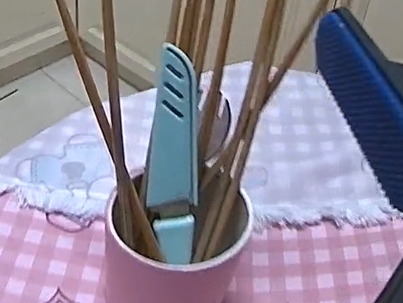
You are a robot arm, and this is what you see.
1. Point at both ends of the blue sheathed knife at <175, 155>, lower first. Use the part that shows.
<169, 265> and <178, 43>
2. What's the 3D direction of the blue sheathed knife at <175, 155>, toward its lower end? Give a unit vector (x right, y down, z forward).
[-0.02, 0.95, 0.30]
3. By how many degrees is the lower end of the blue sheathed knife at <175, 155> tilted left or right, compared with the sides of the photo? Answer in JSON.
{"direction": "left", "degrees": 2}
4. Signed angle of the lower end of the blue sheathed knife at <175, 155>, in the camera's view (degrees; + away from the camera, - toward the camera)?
19
